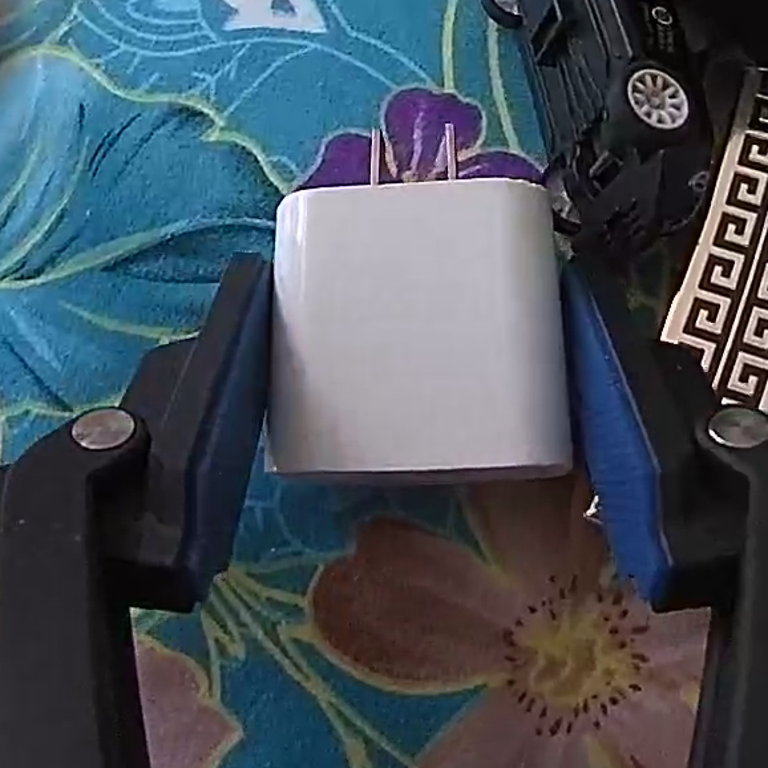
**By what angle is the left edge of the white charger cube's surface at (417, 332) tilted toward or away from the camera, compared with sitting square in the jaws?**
Away by 9°.

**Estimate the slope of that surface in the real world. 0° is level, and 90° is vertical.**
2°.

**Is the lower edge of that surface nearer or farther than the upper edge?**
Nearer.

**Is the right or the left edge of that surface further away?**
Left.

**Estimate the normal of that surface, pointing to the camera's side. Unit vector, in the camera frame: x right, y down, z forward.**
[-0.18, -0.19, -0.97]

